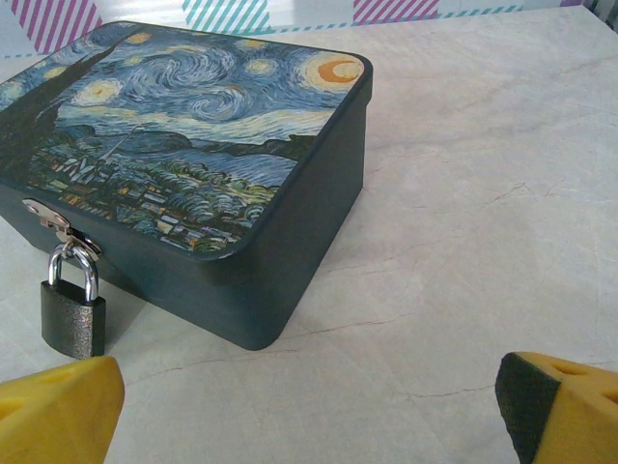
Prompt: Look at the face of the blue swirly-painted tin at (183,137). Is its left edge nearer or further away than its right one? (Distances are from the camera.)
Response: further away

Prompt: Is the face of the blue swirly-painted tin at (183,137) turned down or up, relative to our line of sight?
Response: up

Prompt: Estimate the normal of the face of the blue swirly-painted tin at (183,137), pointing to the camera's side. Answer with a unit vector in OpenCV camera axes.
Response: x=-0.07, y=-0.62, z=-0.78

